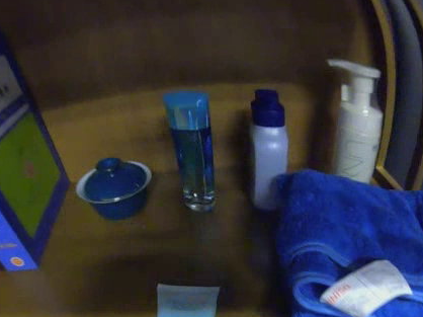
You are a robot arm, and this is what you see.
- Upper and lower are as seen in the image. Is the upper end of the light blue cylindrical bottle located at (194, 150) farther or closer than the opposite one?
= Closer
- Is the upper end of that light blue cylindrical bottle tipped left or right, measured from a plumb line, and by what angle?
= 0°
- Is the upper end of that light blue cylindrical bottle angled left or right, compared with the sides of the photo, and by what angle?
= Left by 8°
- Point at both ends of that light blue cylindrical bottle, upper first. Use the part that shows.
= (183, 91) and (201, 210)
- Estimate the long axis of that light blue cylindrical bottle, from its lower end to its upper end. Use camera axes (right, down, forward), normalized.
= x=-0.05, y=-0.82, z=-0.56
